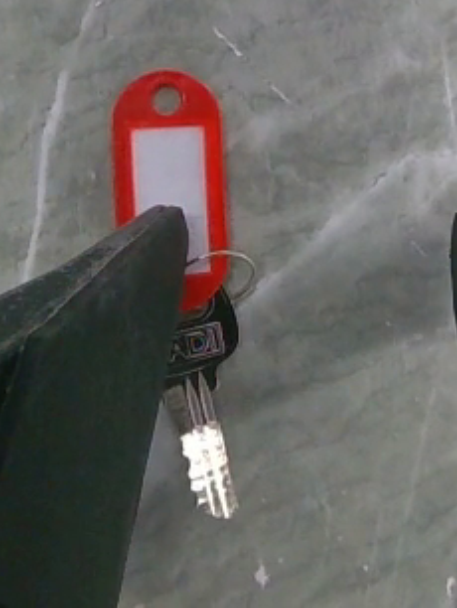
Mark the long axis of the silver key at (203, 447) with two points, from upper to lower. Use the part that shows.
(183, 378) and (223, 519)
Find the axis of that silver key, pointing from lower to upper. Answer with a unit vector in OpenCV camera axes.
x=-0.27, y=-0.93, z=-0.27
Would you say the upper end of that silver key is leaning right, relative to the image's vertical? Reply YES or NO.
NO
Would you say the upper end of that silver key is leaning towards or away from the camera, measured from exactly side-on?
towards
